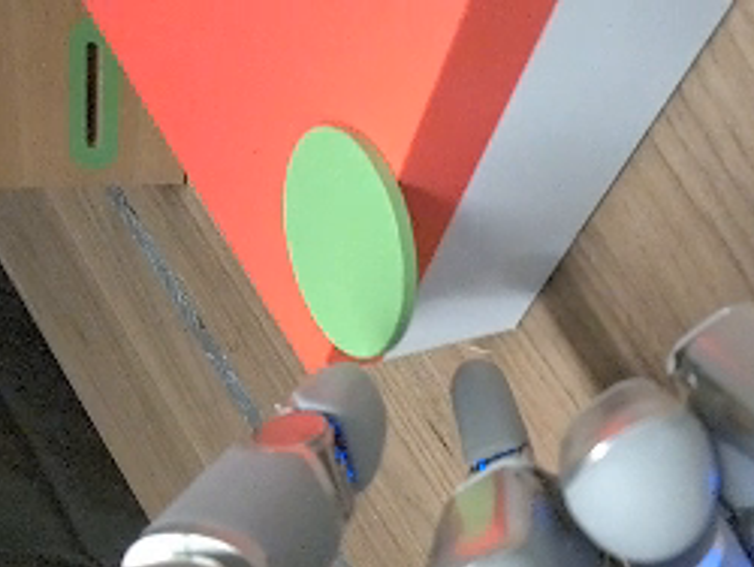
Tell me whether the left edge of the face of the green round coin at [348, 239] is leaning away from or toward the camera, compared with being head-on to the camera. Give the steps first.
Normal (right, down, forward): [-0.78, 0.12, -0.62]
Result: Away.

